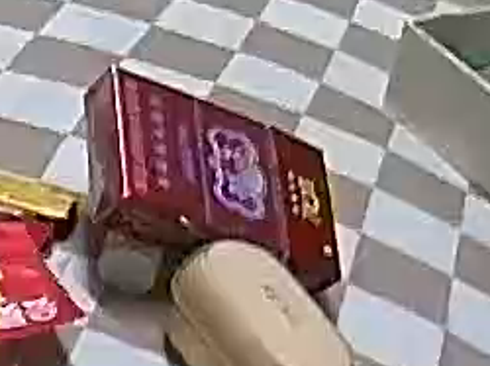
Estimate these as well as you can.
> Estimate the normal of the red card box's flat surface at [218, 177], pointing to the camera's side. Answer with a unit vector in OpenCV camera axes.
(0.58, -0.49, -0.66)
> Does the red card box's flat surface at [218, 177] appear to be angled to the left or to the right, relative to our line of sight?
right
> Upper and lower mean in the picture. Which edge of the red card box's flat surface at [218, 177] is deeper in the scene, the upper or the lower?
the upper edge
